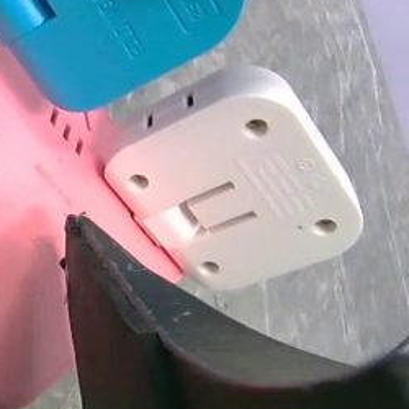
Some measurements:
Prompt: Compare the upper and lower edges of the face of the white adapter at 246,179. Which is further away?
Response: Lower

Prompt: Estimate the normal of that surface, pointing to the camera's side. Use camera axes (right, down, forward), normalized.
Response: [-0.06, 0.67, -0.74]

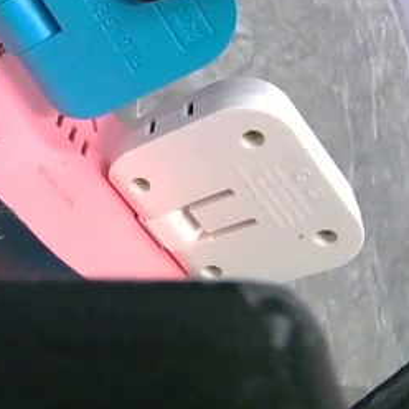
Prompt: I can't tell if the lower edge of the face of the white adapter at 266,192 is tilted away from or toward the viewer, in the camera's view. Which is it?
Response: Away

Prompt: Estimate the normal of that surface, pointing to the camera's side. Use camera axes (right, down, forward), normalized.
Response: [-0.07, 0.67, -0.74]

